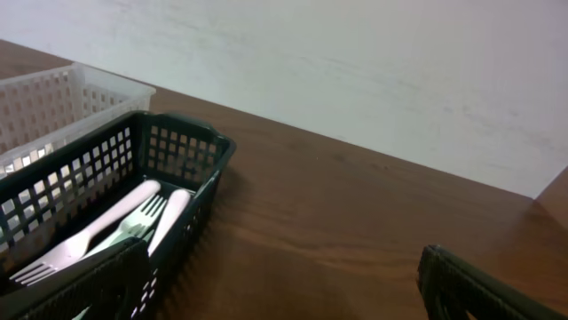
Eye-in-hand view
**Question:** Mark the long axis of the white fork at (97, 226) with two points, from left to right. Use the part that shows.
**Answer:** (20, 287) and (156, 180)

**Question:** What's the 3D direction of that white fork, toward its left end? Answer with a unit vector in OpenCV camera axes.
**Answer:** [-0.25, 0.44, -0.86]

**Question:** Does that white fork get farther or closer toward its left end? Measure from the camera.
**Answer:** closer

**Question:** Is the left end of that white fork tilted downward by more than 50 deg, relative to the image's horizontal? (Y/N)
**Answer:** N

